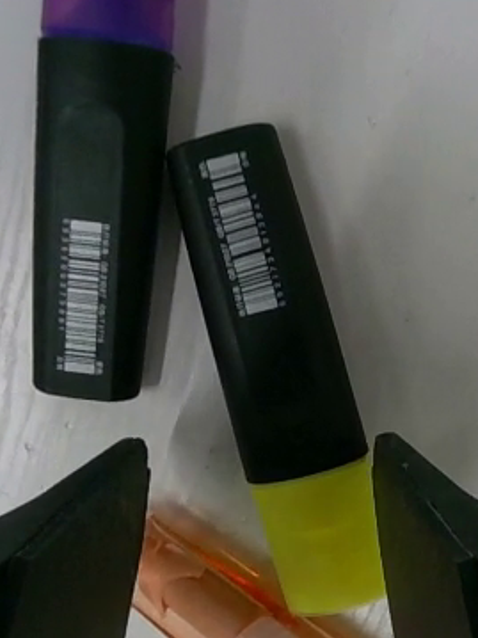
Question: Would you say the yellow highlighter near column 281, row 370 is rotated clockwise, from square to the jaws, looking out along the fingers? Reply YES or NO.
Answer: NO

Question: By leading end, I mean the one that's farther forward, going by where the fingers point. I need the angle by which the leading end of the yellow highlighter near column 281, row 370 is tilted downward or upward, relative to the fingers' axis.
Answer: 47° upward

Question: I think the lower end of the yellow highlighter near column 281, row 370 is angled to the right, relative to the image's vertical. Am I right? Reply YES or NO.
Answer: YES

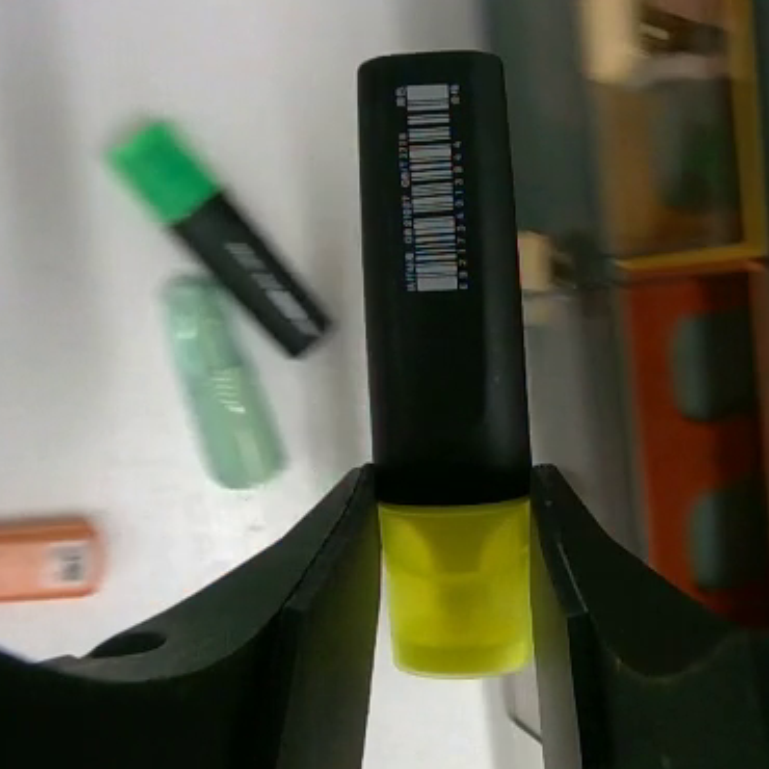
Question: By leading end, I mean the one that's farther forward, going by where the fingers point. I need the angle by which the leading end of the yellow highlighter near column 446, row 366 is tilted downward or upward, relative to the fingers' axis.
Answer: 38° upward

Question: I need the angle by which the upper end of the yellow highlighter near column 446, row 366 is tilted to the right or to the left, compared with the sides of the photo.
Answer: 4° to the left

